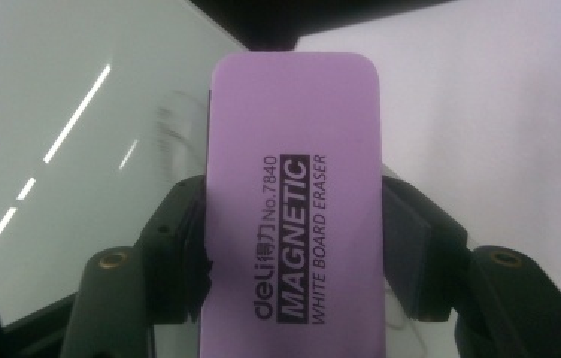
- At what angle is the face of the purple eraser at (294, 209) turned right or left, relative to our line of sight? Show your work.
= Normal (right, down, forward): (0.04, -0.17, -0.99)
Result: 5 deg right.
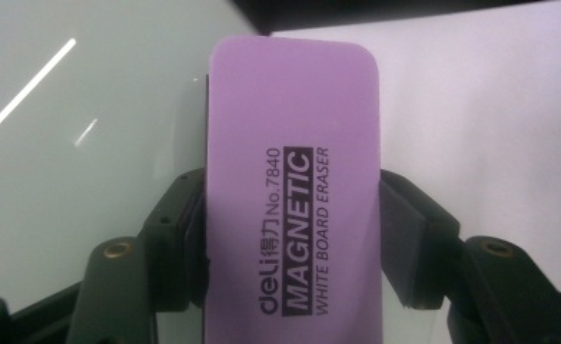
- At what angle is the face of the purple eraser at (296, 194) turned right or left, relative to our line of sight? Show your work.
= Normal (right, down, forward): (0.13, -0.08, -0.99)
Result: 11 deg right.
